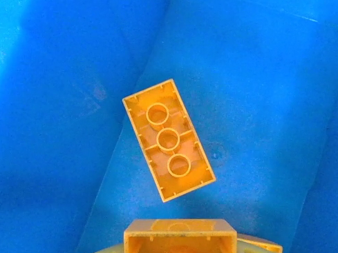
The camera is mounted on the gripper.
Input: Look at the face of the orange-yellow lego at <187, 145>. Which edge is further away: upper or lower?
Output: the upper edge
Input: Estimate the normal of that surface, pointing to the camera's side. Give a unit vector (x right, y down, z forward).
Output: [-0.09, -0.23, -0.97]
